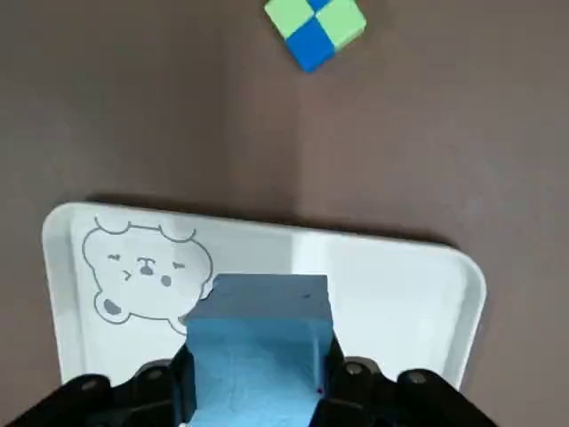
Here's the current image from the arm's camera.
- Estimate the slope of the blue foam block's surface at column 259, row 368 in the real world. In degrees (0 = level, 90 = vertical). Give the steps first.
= Normal (right, down, forward): [-0.05, 0.04, -1.00]
Up: [-0.14, 0.27, -0.95]
Result: 15°.
